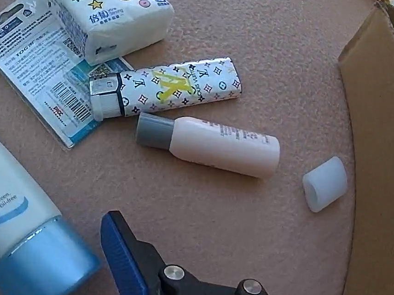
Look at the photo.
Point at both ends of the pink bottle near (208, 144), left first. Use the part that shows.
(136, 128) and (279, 162)
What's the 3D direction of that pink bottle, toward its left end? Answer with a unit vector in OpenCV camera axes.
(-0.97, -0.21, -0.09)
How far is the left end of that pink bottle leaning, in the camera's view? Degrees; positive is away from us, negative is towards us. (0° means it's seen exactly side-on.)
-8
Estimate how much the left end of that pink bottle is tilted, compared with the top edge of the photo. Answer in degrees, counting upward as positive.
13
